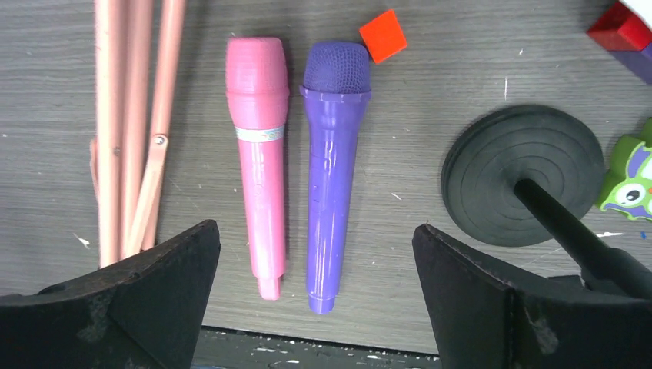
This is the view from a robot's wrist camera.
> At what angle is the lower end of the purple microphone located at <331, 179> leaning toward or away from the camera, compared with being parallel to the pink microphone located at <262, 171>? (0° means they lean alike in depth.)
0 deg
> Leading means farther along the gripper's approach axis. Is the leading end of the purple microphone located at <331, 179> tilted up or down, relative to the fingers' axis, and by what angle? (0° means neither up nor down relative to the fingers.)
68 deg up
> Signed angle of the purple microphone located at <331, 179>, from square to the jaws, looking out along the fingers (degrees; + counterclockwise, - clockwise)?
-3
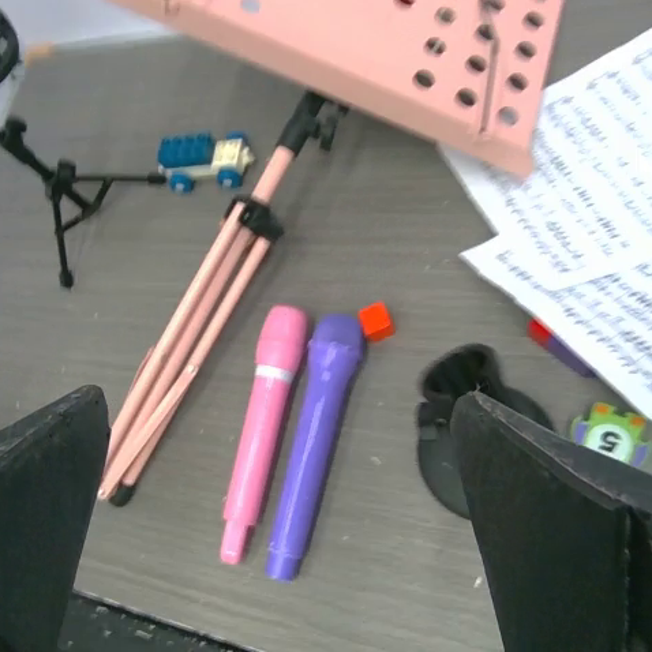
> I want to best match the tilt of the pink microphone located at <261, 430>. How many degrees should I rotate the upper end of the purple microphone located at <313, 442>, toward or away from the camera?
0 deg
